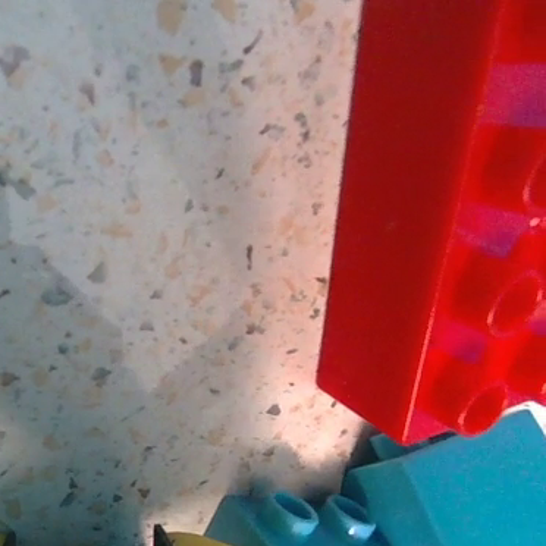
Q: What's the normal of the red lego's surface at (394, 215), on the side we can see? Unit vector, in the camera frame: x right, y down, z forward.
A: x=-0.77, y=0.20, z=-0.60
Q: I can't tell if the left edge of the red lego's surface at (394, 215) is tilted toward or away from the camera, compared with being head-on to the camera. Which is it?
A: away from the camera
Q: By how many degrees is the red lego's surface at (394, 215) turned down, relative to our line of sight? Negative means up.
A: 11
